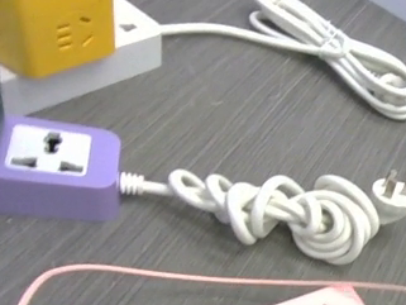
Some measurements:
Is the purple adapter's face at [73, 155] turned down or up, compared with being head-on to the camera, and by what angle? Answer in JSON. {"direction": "up", "degrees": 44}
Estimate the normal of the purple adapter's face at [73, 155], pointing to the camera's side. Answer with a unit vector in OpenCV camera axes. x=0.13, y=-0.71, z=-0.70
